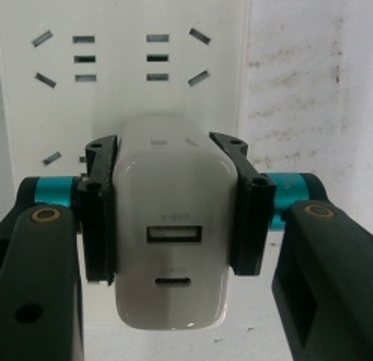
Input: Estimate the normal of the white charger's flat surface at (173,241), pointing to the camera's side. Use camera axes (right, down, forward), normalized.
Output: x=0.14, y=0.31, z=-0.94
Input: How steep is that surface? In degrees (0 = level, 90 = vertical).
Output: 3 degrees
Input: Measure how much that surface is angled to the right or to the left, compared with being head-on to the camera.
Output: 7 degrees right
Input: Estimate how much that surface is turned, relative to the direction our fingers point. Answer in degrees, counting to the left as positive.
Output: 0
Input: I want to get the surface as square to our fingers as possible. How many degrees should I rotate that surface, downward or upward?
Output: 0 degrees
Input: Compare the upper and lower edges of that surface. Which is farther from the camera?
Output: lower
